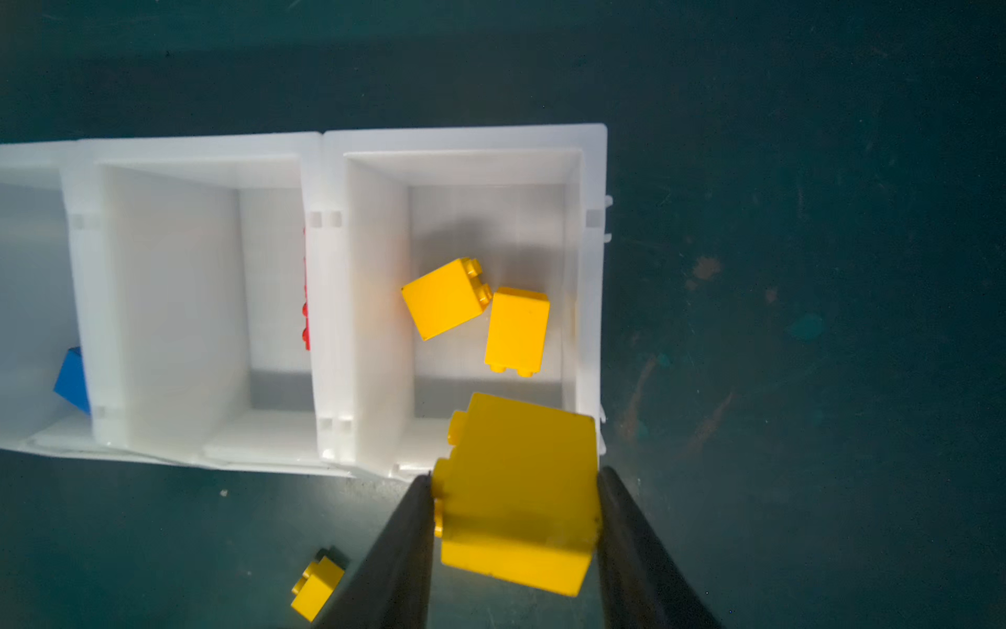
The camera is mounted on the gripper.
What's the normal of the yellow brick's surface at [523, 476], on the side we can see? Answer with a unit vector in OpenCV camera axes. (0.03, -0.68, -0.73)
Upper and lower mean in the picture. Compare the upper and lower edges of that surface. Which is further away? upper
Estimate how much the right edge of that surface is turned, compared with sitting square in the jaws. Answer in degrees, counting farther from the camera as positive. 1
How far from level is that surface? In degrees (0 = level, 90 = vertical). 53°
